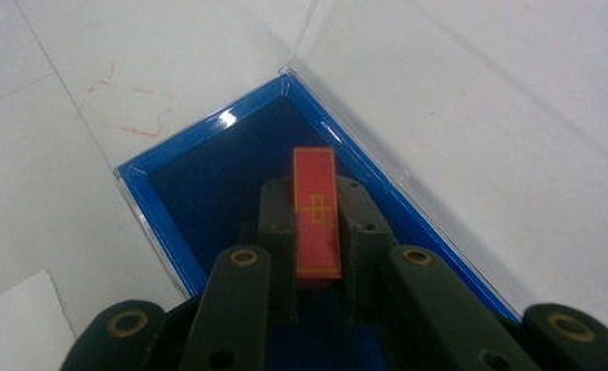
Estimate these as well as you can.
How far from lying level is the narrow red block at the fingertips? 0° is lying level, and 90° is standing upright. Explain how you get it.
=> Ends: lower (321, 288); upper (311, 146)
Axis, upper to lower (right, down, forward): (0.05, 0.93, -0.37)
Up: (0.07, -0.38, -0.92)
Result: 0°
